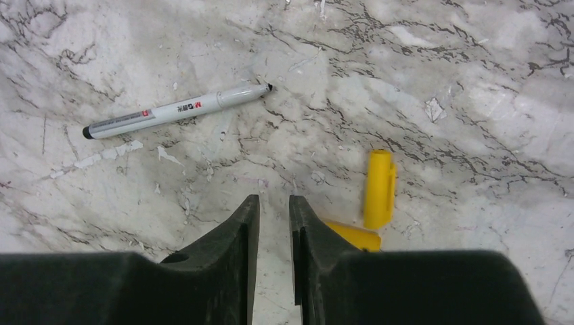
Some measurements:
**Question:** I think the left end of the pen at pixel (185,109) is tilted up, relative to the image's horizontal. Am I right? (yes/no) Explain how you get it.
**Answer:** Ends: left (83,135); right (272,87)
Result: No.

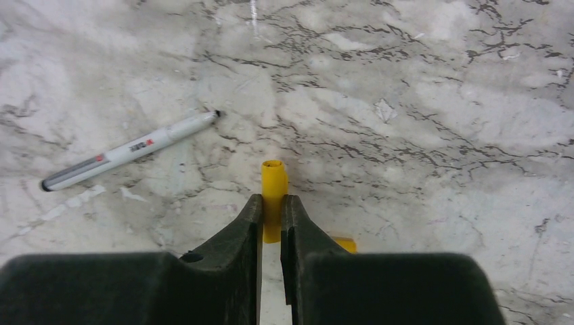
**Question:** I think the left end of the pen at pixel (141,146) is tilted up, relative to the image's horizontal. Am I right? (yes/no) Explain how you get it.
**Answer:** Ends: left (42,188); right (221,113)
Result: No.

